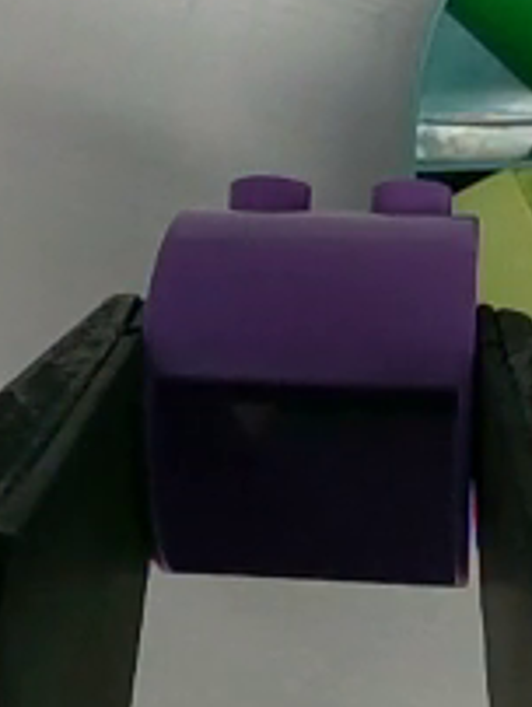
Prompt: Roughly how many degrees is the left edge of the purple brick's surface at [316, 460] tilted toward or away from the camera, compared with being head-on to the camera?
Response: 5 deg away

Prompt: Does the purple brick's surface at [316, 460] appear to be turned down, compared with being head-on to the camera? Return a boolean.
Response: true

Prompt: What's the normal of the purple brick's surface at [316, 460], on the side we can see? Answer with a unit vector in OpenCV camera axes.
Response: x=-0.11, y=0.44, z=-0.89

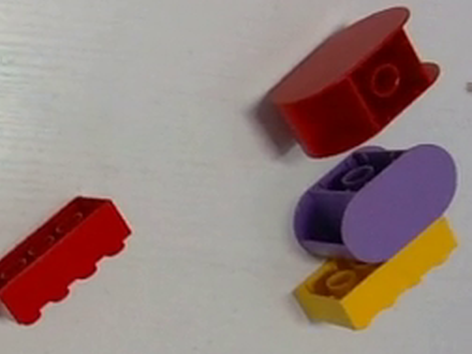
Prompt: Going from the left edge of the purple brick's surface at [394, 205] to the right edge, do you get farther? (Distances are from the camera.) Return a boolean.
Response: true

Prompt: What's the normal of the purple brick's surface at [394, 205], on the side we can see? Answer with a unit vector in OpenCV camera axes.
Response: x=0.58, y=0.05, z=-0.82

